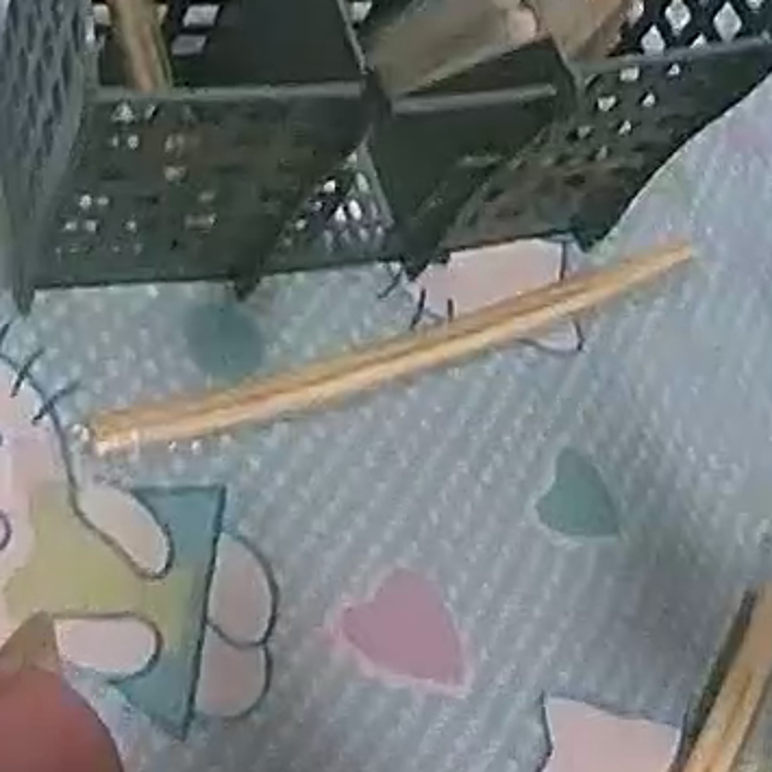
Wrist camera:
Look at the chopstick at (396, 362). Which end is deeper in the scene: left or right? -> right
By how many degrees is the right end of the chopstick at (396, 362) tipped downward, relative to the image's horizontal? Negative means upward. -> -18
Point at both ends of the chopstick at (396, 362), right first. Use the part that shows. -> (695, 249) and (87, 441)
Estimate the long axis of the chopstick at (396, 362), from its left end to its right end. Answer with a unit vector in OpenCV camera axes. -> (0.84, -0.31, 0.45)
